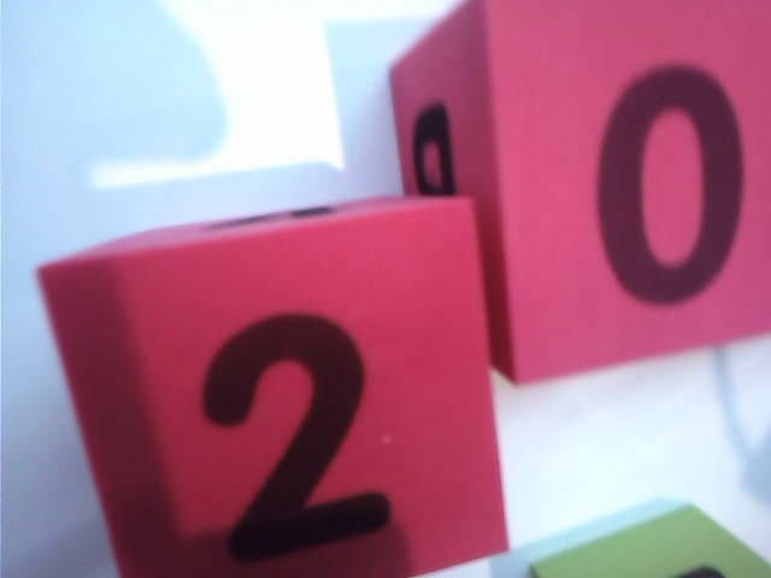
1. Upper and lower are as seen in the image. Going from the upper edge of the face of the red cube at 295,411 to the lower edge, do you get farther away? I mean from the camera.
Yes.
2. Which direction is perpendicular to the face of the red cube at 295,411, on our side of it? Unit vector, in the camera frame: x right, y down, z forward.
x=0.22, y=0.19, z=-0.96
